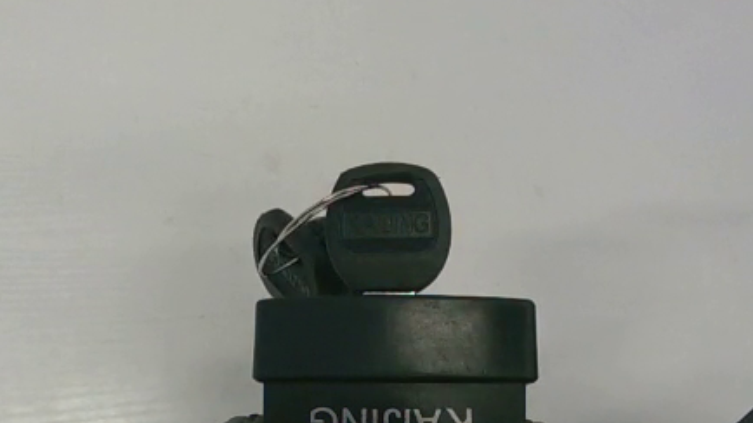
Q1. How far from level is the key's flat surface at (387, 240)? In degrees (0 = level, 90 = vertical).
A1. 26 degrees

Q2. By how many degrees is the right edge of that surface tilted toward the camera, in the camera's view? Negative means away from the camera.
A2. 0

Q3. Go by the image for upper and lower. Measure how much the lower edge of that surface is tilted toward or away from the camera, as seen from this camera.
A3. 9 degrees toward

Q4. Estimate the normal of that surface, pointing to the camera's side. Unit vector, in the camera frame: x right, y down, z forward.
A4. x=-0.01, y=-0.20, z=-0.98

